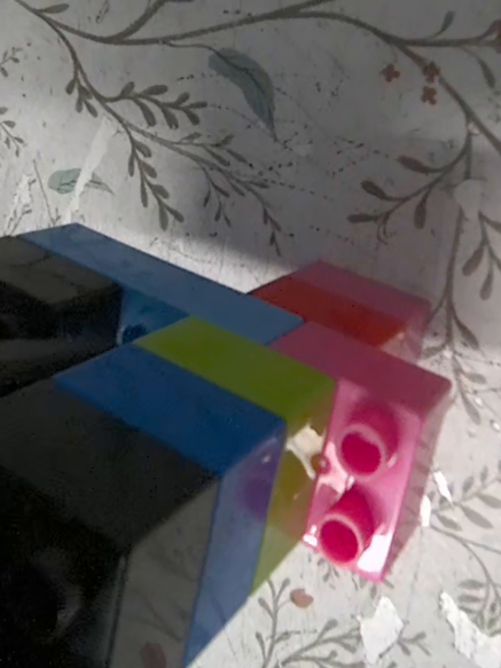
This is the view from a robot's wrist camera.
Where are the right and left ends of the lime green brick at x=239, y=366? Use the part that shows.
x=332, y=410 and x=145, y=323

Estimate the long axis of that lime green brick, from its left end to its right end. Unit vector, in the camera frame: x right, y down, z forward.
(0.90, 0.38, -0.23)

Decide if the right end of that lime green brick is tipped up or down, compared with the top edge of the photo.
Down.

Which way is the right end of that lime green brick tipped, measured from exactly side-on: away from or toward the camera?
Toward.

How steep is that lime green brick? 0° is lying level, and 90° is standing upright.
9°.

